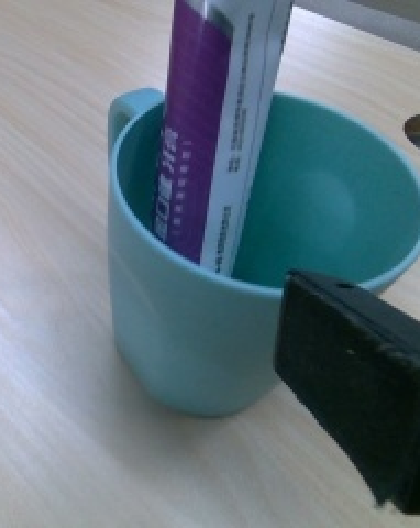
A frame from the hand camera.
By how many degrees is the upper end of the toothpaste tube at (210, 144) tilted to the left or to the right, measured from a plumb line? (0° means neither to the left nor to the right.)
left by 6 degrees

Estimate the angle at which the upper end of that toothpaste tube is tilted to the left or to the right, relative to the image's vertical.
right by 9 degrees

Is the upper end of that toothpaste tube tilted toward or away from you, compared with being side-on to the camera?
toward

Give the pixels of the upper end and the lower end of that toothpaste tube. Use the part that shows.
(233, 0) and (190, 269)

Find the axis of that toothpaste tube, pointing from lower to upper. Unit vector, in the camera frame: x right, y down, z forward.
[0.16, -0.91, -0.37]

